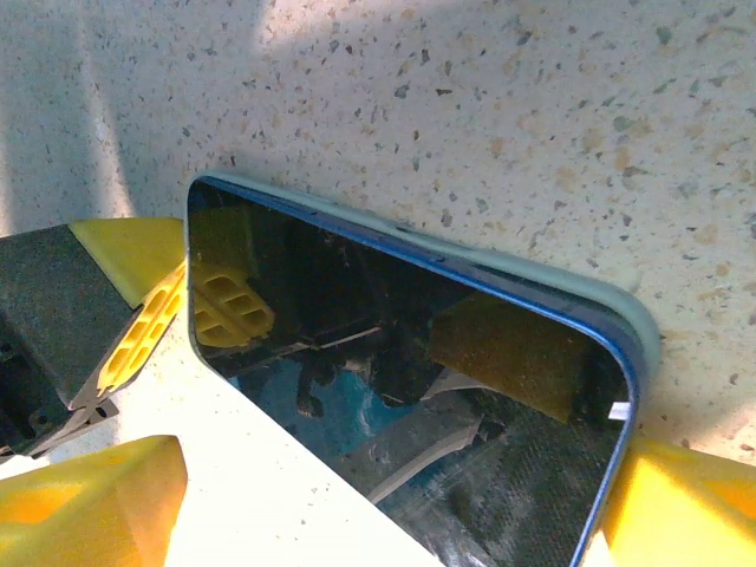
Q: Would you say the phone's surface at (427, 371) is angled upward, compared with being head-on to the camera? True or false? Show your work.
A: Normal (right, down, forward): (-0.62, 0.20, -0.76)
Result: false
